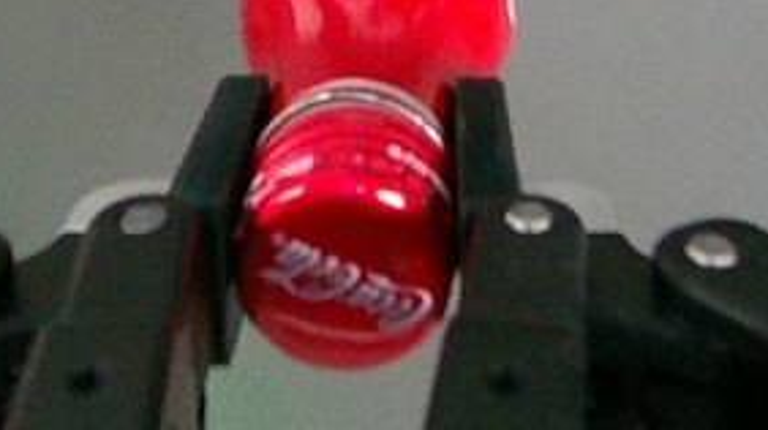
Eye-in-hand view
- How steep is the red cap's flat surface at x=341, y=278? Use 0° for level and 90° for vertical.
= 2°
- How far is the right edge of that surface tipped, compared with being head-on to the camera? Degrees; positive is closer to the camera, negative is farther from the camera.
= 4
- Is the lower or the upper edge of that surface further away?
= Lower
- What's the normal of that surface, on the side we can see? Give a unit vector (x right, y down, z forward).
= (-0.03, 0.53, -0.85)
